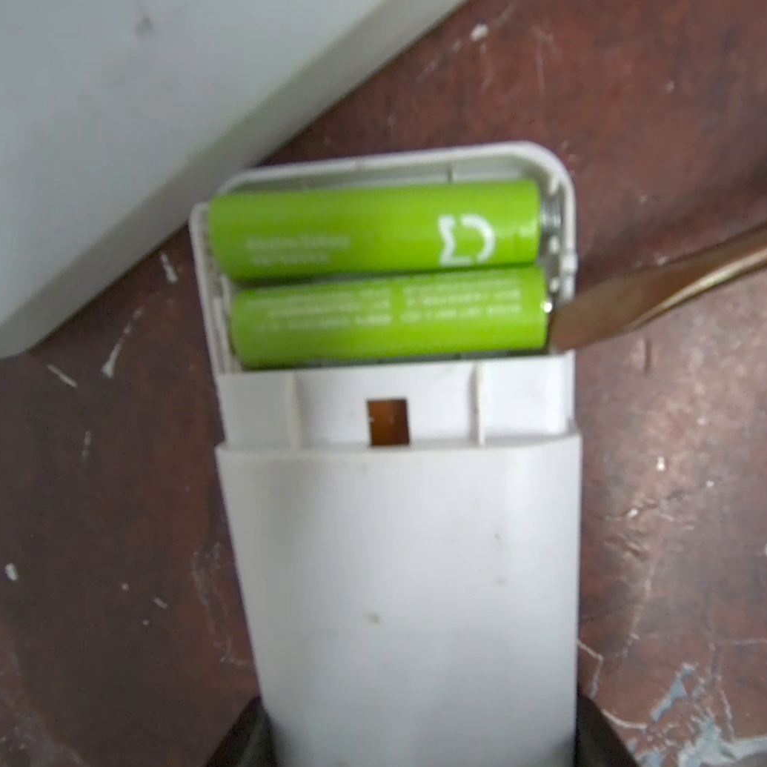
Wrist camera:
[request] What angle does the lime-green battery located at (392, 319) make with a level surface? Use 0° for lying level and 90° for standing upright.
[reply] 3 degrees
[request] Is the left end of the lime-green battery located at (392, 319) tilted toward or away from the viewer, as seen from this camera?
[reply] Away
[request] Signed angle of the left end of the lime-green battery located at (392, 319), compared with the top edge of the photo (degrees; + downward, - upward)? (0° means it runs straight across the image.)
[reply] 5
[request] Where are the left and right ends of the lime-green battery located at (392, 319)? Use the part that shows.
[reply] (229, 333) and (549, 305)
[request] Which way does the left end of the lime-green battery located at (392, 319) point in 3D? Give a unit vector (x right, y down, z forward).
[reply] [-0.98, 0.07, 0.16]
